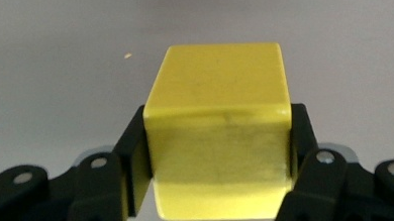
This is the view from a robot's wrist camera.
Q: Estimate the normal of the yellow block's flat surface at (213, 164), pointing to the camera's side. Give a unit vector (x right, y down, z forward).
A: x=-0.16, y=0.55, z=-0.82
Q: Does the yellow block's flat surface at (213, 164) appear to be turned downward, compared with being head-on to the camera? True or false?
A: True
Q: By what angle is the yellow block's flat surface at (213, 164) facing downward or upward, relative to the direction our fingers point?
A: 9 degrees downward
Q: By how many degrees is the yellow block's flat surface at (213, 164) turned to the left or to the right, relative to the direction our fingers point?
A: 3 degrees to the left
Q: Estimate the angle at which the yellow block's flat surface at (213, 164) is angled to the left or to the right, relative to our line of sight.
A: 9 degrees to the left
